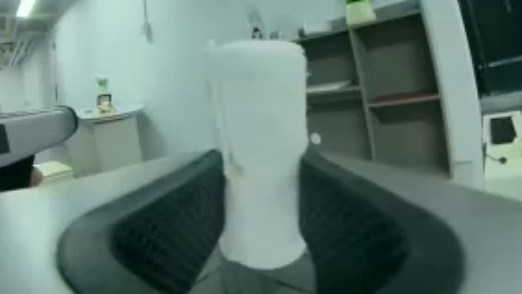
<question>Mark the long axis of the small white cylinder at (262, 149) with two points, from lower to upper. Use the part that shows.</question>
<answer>(263, 269) and (261, 41)</answer>
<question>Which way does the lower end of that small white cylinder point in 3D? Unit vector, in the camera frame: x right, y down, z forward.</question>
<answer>x=0.01, y=0.93, z=0.36</answer>
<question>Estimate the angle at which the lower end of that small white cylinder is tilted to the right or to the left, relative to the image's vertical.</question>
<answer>1 degree to the right.</answer>
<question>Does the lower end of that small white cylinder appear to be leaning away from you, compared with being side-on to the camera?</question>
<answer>Yes.</answer>
